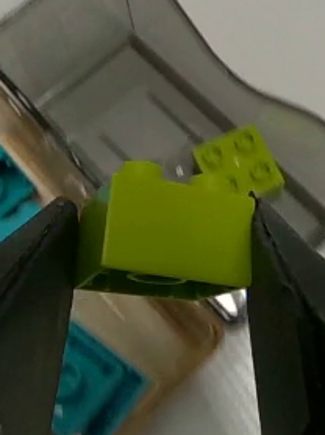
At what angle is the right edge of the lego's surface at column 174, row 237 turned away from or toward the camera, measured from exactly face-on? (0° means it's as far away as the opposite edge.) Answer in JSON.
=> {"direction": "away", "degrees": 16}
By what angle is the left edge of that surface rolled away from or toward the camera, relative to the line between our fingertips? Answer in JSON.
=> {"direction": "toward", "degrees": 17}
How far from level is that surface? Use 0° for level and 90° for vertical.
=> 21 degrees
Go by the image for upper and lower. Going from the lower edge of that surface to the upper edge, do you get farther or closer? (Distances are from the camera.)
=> farther
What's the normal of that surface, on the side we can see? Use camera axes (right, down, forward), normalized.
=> x=0.25, y=-0.19, z=-0.95
